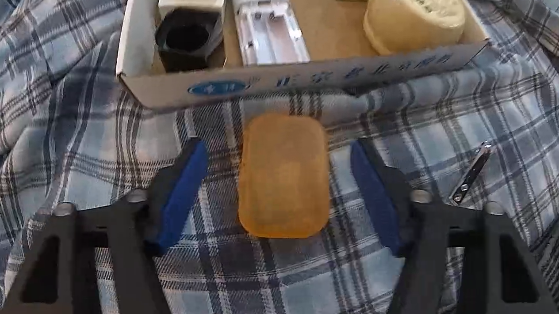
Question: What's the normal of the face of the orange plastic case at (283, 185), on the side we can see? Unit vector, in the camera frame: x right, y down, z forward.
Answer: (0.10, -0.24, -0.97)

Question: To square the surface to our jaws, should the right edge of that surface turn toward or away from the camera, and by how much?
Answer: Turn it toward the camera by 5 degrees.

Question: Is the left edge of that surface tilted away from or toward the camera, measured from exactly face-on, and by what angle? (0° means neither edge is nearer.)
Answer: Toward the camera by 7 degrees.

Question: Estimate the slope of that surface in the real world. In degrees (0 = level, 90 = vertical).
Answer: 3 degrees.

